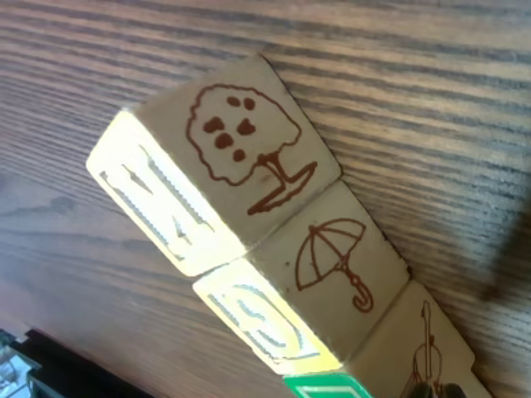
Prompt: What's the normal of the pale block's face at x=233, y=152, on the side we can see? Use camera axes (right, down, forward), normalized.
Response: (0.46, -0.24, -0.85)

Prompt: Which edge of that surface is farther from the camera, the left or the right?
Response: Right.

